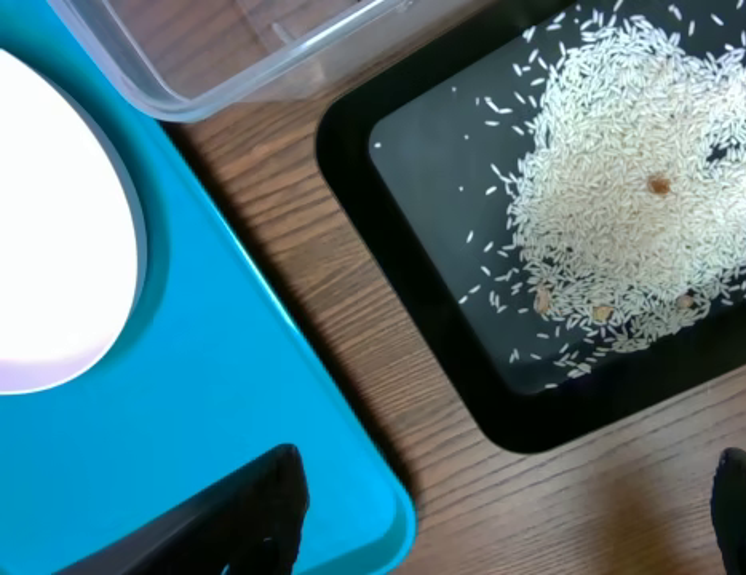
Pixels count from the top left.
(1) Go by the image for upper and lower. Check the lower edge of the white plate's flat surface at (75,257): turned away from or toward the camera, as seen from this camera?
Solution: Away.
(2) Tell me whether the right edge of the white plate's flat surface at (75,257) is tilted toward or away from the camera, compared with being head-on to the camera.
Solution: Toward.
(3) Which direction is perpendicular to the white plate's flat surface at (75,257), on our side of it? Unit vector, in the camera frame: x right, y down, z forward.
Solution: [-0.32, 0.27, -0.91]
